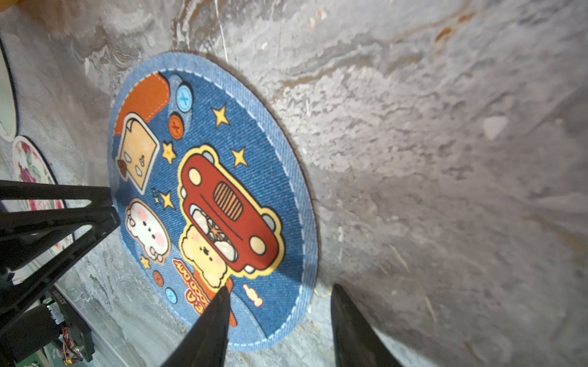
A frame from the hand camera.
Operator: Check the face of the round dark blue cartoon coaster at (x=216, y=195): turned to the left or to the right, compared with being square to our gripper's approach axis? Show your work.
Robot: Normal (right, down, forward): [-0.42, 0.24, -0.87]
Fingers: [-0.04, -0.45, 0.89]
Result: left
